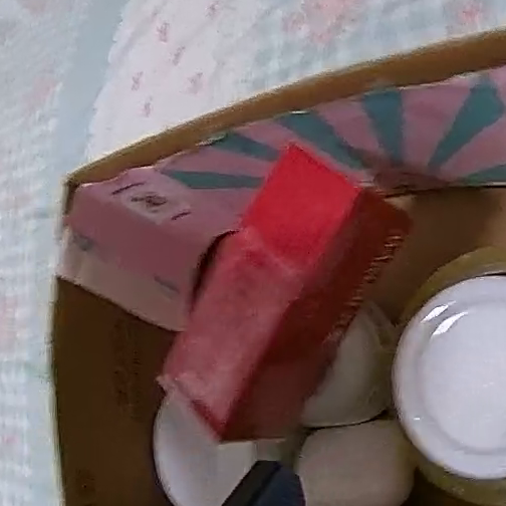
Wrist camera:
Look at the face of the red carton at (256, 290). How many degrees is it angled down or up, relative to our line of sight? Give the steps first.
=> Normal (right, down, forward): x=-0.63, y=-0.22, z=-0.74
Result: up by 12 deg
